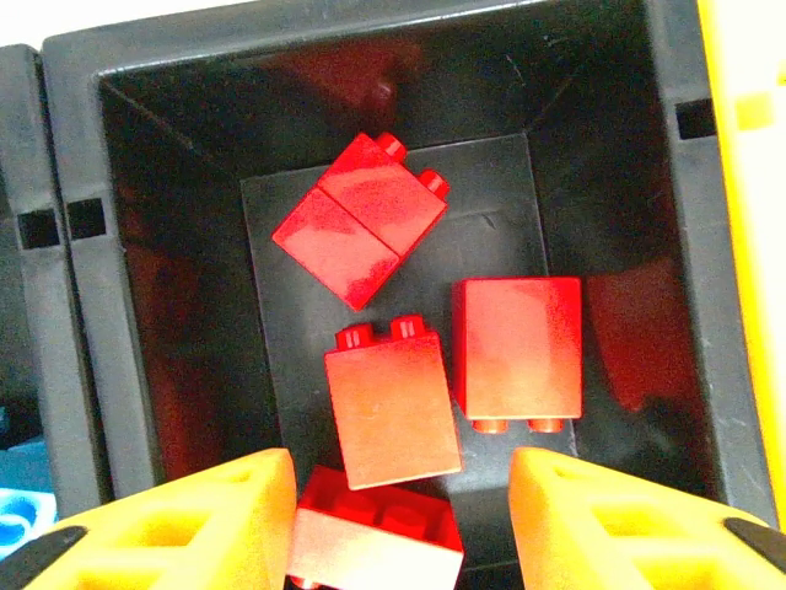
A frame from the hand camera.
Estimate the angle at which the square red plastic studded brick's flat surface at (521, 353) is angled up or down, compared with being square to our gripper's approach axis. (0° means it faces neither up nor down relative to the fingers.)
up by 24°
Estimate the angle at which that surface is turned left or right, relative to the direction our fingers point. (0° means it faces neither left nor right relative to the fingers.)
left by 1°
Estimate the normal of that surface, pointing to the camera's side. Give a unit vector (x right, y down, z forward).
[-0.03, 0.03, -1.00]
